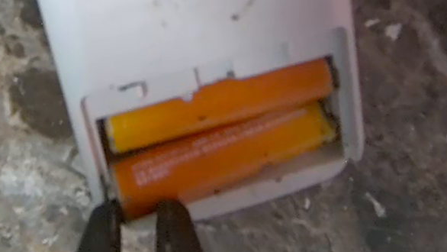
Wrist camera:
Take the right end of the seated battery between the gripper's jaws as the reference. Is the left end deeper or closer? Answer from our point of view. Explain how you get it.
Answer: Ends: left 105,137; right 332,75
Axis, right to left (right, down, forward): [-0.96, 0.26, -0.14]
Result: closer
